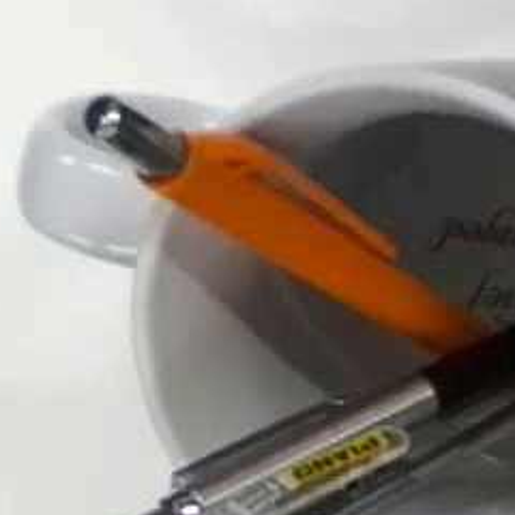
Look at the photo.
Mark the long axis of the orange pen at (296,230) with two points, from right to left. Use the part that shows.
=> (478,346) and (92,99)
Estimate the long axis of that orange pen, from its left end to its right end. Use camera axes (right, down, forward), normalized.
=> [0.64, 0.38, 0.67]
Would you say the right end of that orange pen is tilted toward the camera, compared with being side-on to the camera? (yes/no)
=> no
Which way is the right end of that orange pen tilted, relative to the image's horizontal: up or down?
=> down
